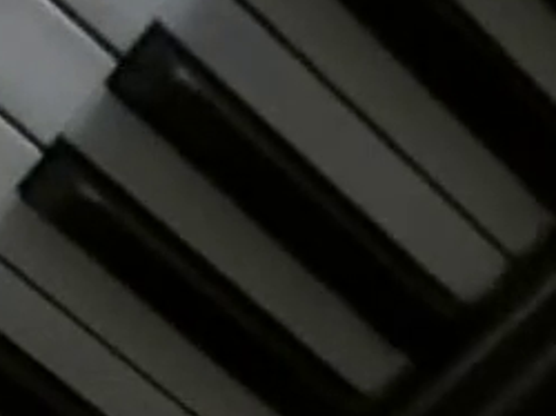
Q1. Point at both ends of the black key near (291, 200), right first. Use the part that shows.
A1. (452, 345) and (129, 53)

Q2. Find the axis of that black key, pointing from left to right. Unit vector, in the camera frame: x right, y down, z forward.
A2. [0.70, 0.62, 0.36]

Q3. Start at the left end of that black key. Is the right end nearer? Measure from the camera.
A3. nope

